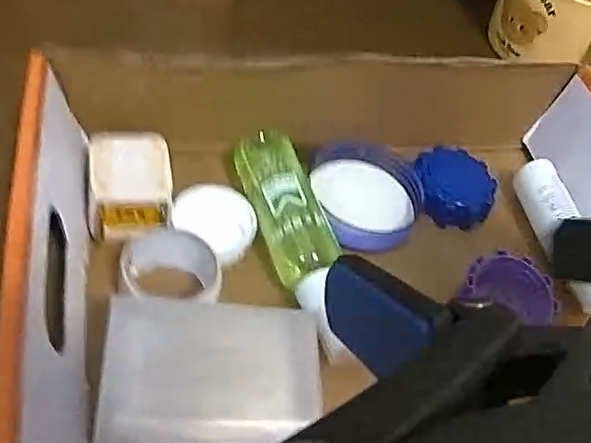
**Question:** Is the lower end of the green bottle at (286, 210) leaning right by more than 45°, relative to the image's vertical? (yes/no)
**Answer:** No.

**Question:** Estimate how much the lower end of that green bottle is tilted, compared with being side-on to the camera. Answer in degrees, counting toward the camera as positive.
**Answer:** 34

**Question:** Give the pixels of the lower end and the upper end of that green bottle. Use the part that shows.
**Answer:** (315, 289) and (256, 132)

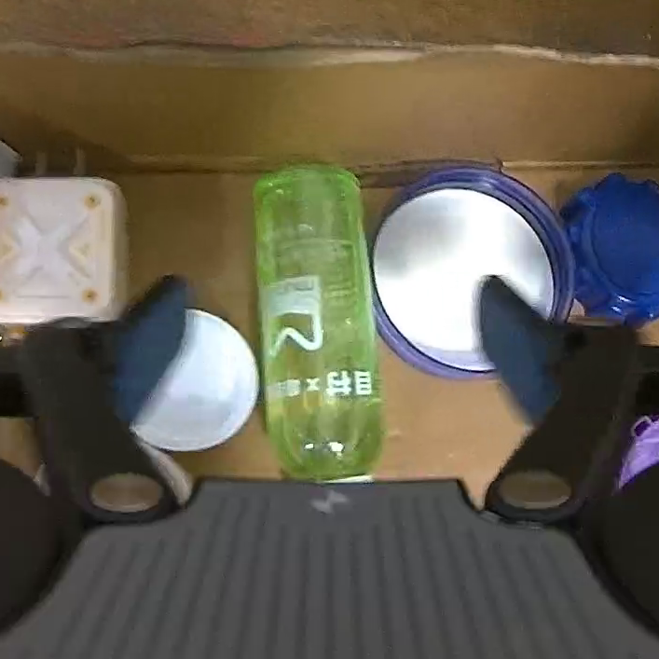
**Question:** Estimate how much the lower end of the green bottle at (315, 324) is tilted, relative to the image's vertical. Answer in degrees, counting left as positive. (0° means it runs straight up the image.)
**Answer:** -5

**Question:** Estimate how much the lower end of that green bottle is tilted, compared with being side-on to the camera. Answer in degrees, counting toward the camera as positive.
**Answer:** 10

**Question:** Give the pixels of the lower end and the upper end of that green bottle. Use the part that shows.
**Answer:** (330, 482) and (302, 165)

